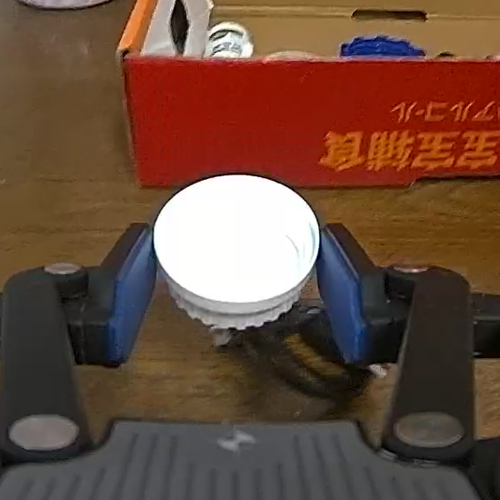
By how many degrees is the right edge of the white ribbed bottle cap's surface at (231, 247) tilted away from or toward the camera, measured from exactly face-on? 1° away.
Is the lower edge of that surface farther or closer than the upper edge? Closer.
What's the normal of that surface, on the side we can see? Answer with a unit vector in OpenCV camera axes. (0.03, -0.60, -0.80)
